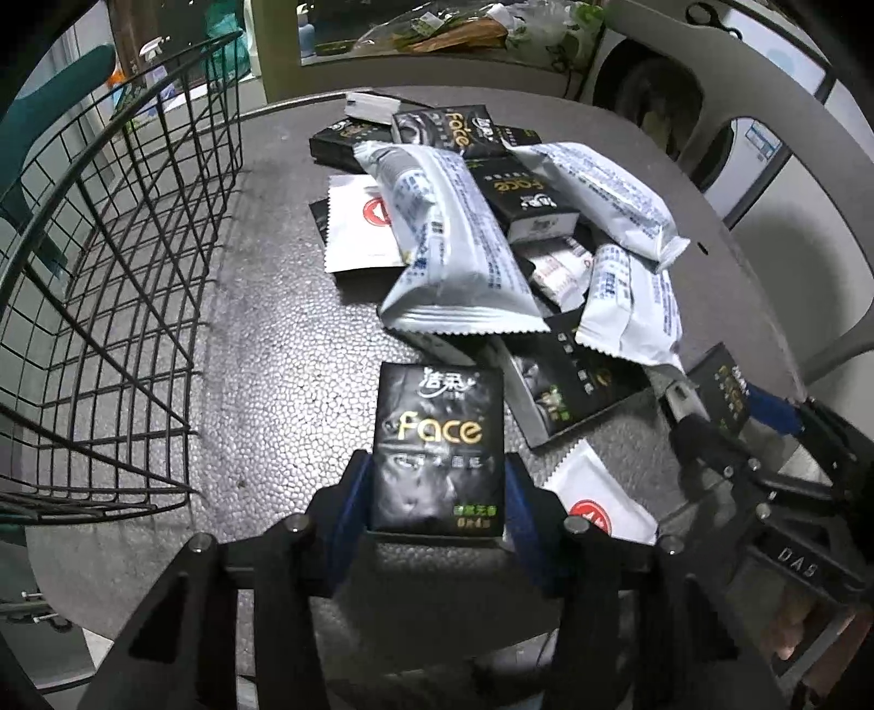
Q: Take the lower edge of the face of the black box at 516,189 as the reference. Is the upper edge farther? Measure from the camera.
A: yes
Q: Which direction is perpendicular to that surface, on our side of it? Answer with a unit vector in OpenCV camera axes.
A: [0.05, -0.53, -0.85]
